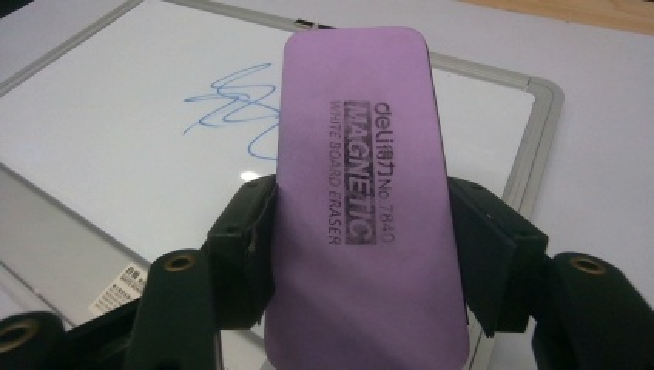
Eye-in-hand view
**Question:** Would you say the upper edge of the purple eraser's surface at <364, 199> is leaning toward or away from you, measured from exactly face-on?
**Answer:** away

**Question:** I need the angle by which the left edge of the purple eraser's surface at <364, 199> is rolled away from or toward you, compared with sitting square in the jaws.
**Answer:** 4 deg away

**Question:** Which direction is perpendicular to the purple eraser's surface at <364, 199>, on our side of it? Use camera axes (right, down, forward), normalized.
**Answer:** x=-0.06, y=-0.32, z=-0.94

